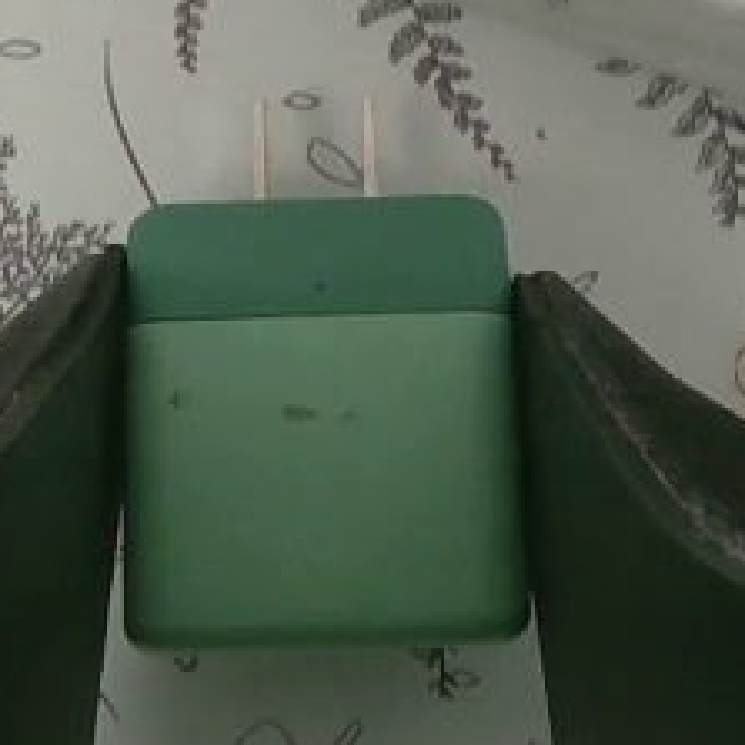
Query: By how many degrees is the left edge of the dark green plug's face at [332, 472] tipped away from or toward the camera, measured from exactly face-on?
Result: 0 degrees.
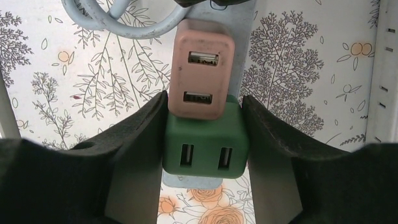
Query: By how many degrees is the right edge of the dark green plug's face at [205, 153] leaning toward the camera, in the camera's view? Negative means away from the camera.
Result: -2
